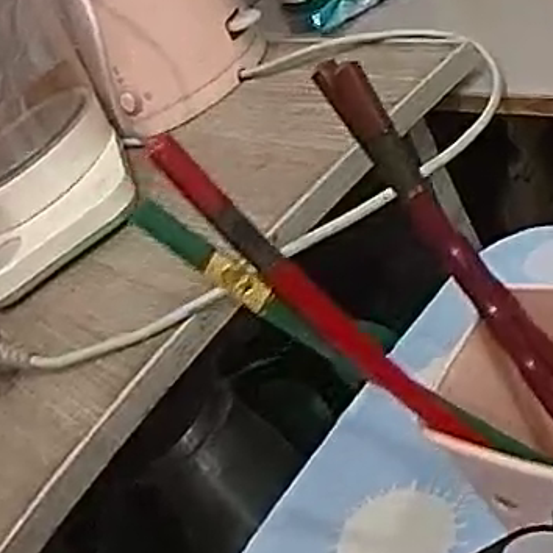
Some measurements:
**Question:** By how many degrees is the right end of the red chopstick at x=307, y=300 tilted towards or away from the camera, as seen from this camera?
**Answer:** 19 degrees away

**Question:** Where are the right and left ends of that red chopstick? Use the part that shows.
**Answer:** x=477, y=451 and x=152, y=136

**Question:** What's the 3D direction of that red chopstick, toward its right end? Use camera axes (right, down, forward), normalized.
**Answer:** [0.71, 0.65, 0.27]

